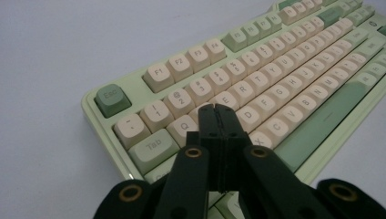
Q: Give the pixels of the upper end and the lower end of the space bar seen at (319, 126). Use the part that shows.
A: (361, 83) and (283, 162)
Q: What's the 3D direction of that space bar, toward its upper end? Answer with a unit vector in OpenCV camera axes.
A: (0.78, -0.48, 0.40)
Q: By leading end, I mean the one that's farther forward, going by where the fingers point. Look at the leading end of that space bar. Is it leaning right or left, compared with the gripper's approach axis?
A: right
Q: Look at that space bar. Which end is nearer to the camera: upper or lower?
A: lower
